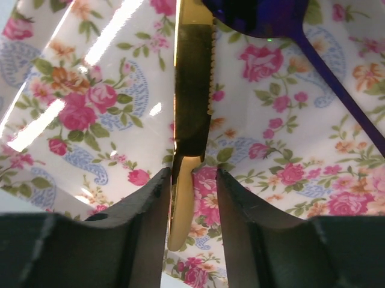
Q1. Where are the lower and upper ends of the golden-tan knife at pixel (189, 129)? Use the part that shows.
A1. (177, 250) and (202, 0)

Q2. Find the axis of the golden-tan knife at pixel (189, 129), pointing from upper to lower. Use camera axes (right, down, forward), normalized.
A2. (-0.09, 0.82, 0.57)

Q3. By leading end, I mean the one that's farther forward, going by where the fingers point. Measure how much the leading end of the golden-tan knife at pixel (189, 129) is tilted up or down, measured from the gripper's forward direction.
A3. 74° up

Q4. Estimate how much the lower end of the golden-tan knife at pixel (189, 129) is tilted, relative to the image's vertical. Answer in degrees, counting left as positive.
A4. 6

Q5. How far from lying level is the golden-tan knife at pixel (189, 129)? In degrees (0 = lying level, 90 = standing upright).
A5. 1°

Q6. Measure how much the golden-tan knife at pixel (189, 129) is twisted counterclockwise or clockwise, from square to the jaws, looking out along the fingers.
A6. 6° clockwise

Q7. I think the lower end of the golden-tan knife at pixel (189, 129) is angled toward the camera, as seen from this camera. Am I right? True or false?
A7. false

